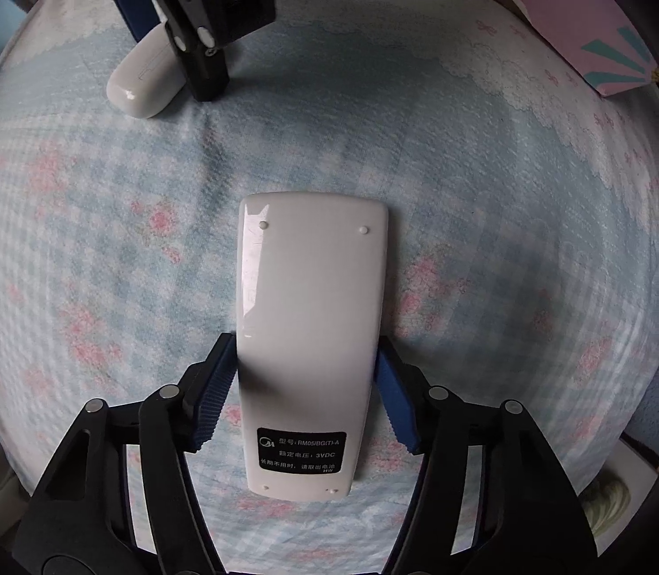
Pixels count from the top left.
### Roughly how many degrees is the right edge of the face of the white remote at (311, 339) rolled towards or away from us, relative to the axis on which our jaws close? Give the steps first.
Normal (right, down, forward): (0.06, 0.15, -0.99)
Line between the fingertips: (0.99, 0.00, 0.10)
Result: Towards by 2°.

